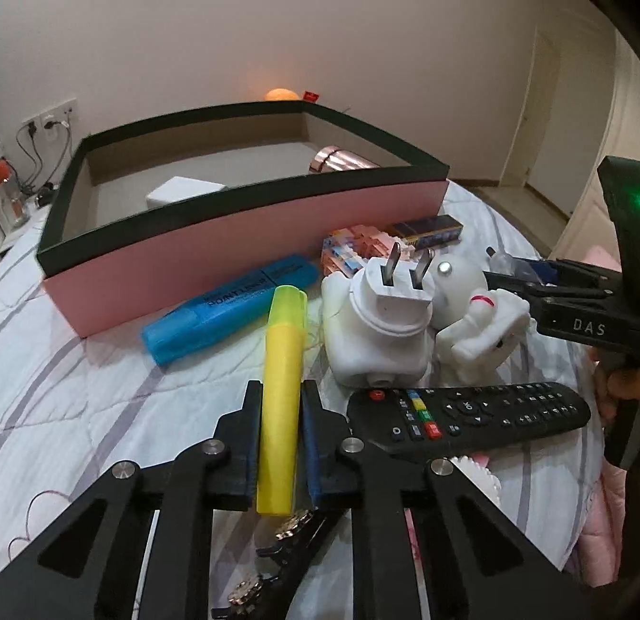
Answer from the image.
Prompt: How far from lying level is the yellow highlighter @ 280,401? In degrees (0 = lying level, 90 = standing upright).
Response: 4°

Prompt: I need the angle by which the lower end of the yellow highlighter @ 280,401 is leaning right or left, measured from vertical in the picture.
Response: 3° left

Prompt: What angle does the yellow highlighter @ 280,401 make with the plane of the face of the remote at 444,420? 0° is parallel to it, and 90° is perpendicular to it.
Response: 36°

